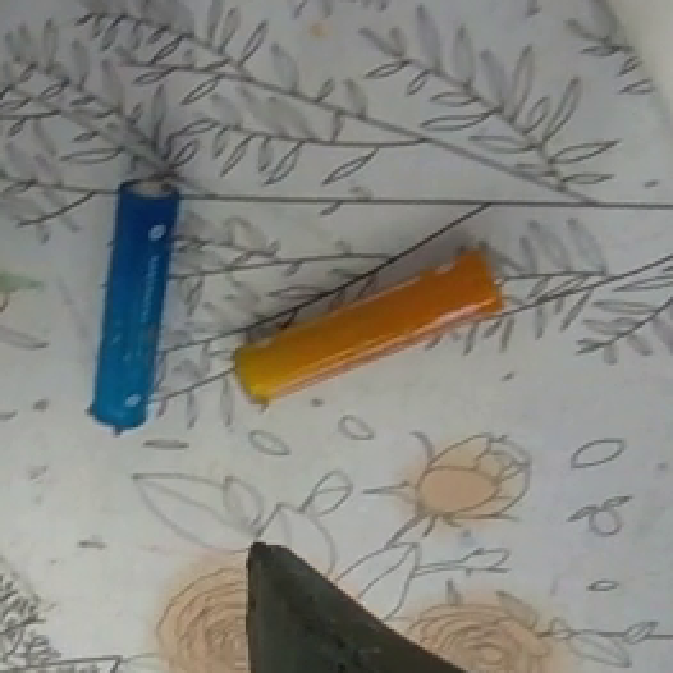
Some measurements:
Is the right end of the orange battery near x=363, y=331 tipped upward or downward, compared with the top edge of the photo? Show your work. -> Ends: right x=494, y=276; left x=240, y=383
Result: Up.
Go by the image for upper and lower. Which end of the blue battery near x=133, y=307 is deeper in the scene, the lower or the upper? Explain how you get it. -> Ends: lower x=115, y=431; upper x=152, y=181
Axis, upper to lower (right, down, forward): (-0.21, 0.89, 0.40)
Result: Lower.
